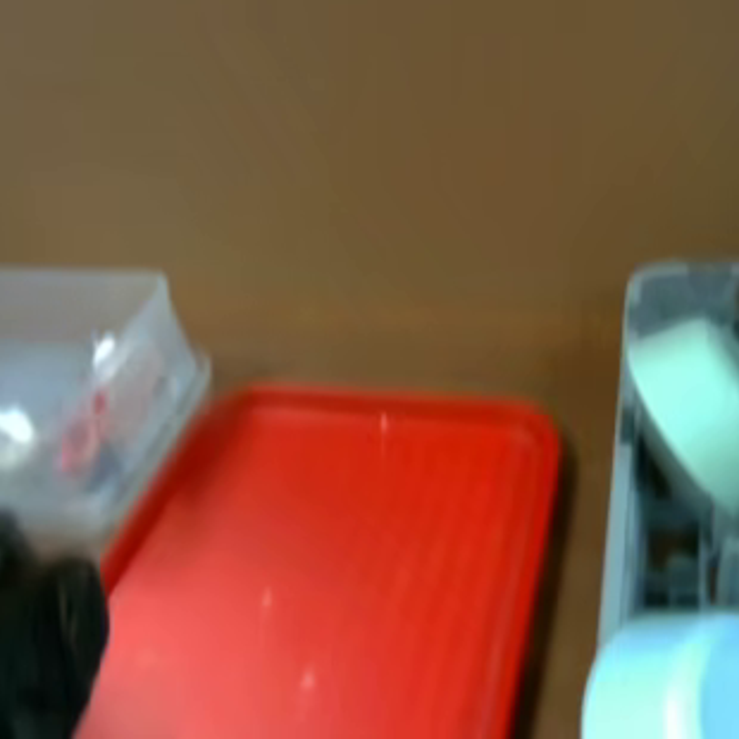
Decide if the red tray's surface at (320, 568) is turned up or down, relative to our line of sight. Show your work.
Normal (right, down, forward): (-0.24, -0.71, -0.66)
Result: up

